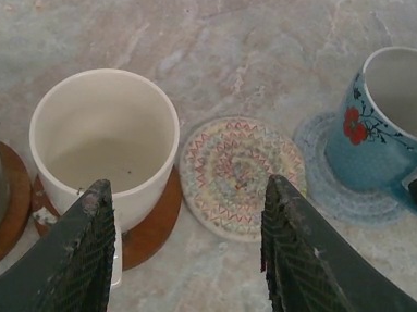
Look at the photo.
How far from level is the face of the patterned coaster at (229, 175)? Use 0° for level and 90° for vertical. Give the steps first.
Normal (right, down, forward): x=0.16, y=-0.46, z=-0.87
Up: x=0.17, y=-0.46, z=-0.87
Result: 1°

